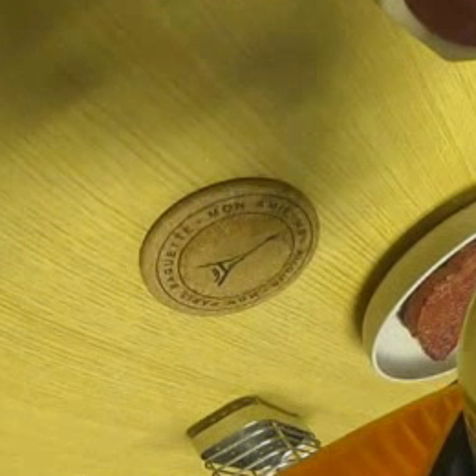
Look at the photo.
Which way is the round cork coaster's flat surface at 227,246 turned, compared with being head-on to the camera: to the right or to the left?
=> Right
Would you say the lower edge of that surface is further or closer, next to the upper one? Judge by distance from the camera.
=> Further
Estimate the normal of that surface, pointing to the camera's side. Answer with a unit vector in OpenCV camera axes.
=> (0.38, 0.61, -0.70)
